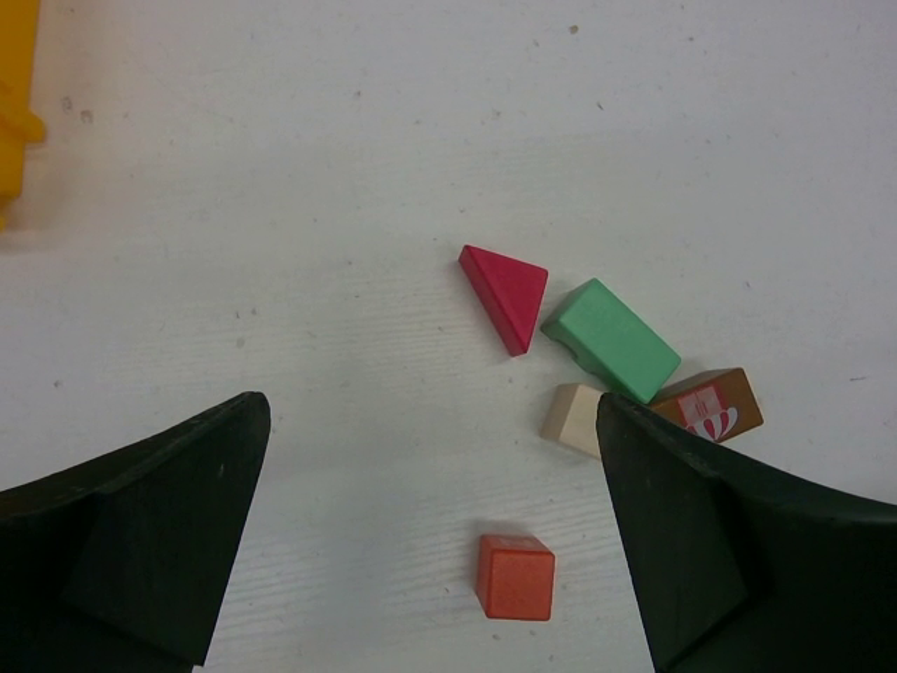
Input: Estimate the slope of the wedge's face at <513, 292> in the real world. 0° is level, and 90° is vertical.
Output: 2°
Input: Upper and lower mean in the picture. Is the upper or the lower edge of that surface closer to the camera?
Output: Lower
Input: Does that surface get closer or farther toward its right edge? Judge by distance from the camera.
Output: Farther
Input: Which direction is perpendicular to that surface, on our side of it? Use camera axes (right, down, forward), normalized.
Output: (0.09, -0.10, -0.99)
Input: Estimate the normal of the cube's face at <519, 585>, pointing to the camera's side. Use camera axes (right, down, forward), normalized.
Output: (0.17, -0.08, -0.98)
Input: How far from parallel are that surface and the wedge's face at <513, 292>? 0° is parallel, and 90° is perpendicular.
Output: 5°
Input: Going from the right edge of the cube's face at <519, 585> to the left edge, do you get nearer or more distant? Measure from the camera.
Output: Nearer
